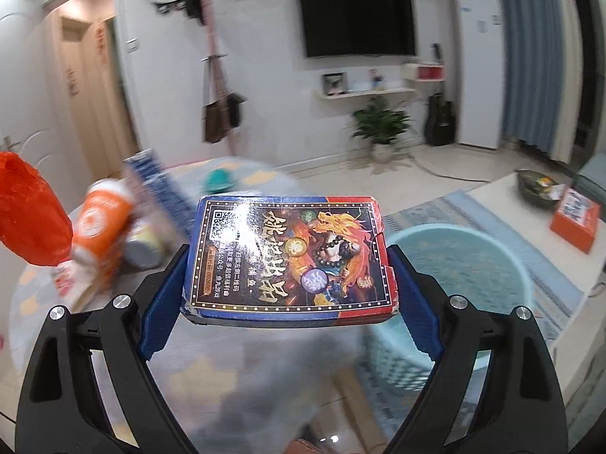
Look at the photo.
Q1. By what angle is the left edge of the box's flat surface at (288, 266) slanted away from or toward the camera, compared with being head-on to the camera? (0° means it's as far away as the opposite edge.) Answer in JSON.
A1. {"direction": "toward", "degrees": 1}

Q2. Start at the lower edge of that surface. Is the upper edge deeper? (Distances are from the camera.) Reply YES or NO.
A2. YES

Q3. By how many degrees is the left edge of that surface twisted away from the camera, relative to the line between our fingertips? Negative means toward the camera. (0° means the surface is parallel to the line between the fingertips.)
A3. -1

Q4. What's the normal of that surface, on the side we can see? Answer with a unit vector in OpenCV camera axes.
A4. x=0.06, y=-0.47, z=-0.88

